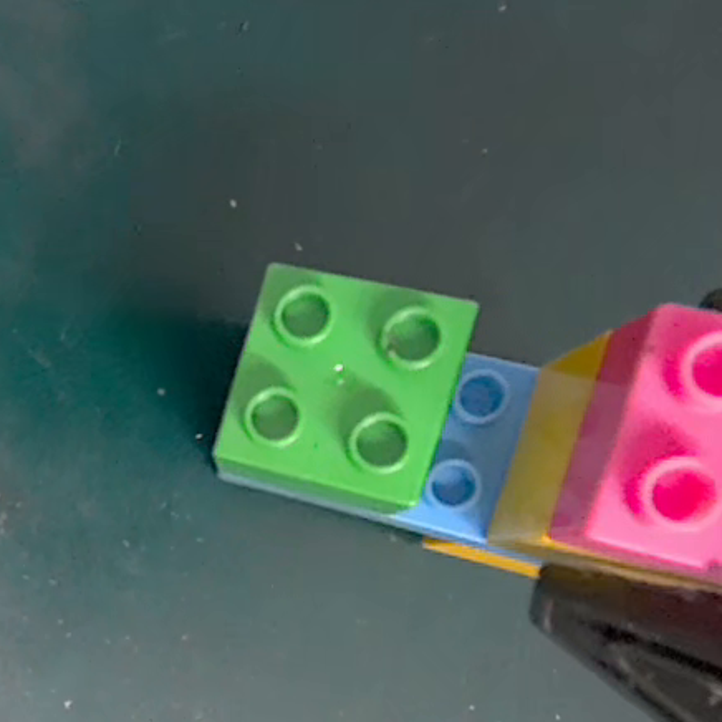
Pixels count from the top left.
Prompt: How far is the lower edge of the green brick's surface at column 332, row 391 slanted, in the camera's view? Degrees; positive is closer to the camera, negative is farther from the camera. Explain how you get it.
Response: Normal (right, down, forward): (0.08, -0.09, -0.99)
Result: 4

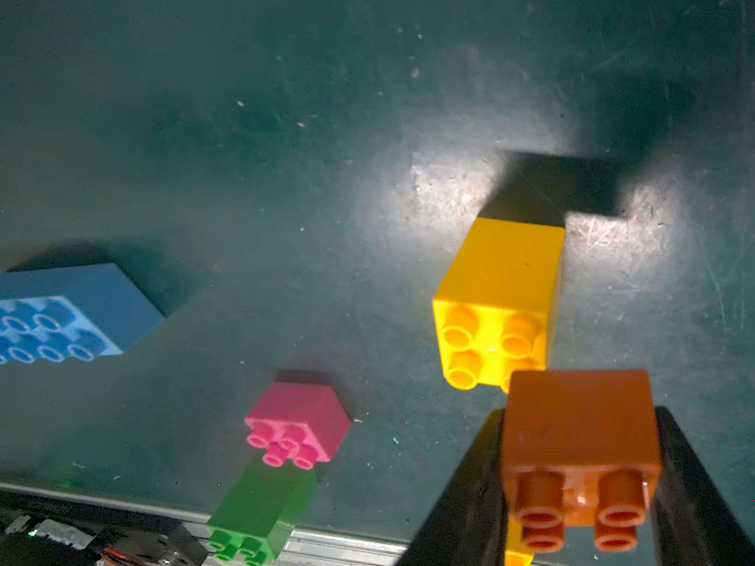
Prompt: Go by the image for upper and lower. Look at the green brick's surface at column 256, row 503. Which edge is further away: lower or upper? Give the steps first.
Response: Normal (right, down, forward): (-0.06, -0.75, -0.66)
Result: the upper edge

